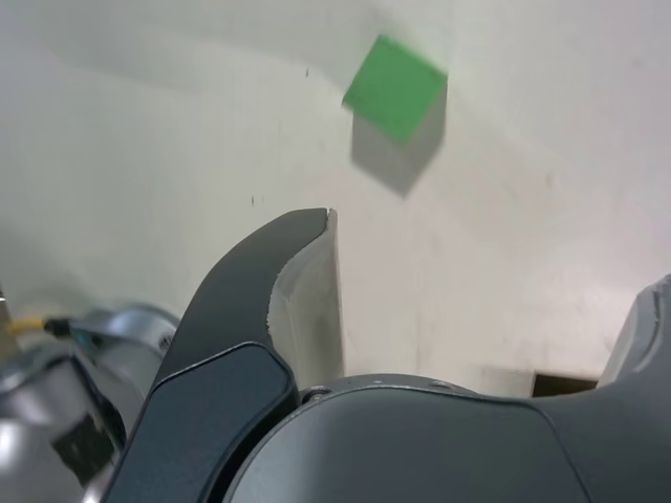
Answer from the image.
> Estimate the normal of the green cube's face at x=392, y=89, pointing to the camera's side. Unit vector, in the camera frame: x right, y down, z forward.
[-0.22, 0.30, -0.93]
